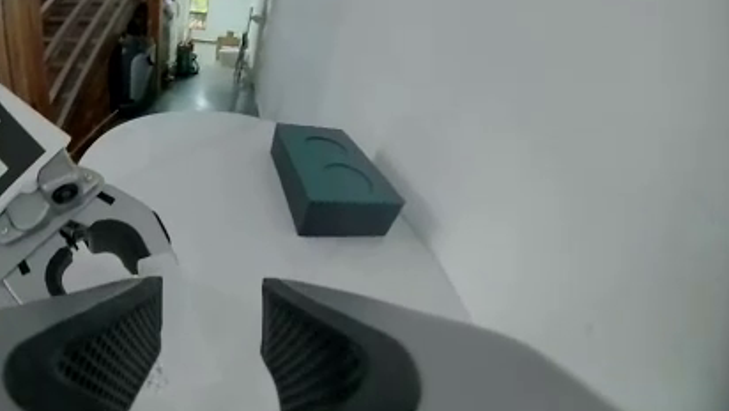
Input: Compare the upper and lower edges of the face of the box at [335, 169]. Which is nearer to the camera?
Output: The lower edge
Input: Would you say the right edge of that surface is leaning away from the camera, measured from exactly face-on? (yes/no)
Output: Yes
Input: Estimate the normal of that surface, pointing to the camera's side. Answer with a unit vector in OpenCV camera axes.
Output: (0.36, -0.75, -0.55)
